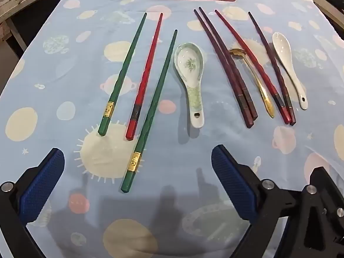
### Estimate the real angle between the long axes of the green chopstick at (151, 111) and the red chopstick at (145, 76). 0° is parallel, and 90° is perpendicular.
5°

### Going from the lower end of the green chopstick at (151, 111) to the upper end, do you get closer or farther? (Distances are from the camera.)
farther

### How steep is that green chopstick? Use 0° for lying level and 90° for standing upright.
1°

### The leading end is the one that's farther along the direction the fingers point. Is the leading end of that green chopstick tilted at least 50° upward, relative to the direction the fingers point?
no

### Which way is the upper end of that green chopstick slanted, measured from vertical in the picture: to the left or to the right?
right

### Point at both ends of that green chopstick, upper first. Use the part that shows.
(176, 29) and (123, 192)

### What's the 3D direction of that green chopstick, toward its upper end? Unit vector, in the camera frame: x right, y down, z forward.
(0.22, -0.88, 0.42)

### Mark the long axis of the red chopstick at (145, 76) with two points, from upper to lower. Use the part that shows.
(162, 13) and (128, 140)

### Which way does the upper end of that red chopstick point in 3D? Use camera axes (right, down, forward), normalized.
(0.13, -0.90, 0.42)

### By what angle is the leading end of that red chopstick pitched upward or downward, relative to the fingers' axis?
up by 41°

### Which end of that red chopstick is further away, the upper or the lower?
upper

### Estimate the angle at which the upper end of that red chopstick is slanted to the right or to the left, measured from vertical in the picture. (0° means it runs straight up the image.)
right by 15°

